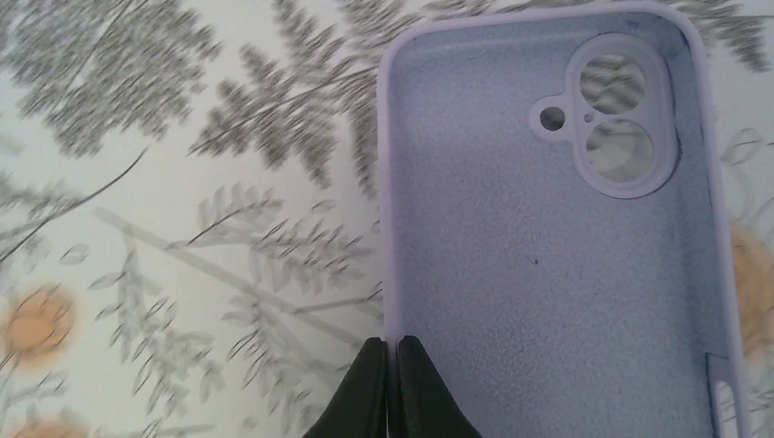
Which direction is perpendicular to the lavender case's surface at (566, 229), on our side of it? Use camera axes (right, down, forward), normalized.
[-0.07, -0.11, -0.99]
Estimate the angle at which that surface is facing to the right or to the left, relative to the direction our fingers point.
To the left by 2°
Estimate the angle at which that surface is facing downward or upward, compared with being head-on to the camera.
Upward by 5°
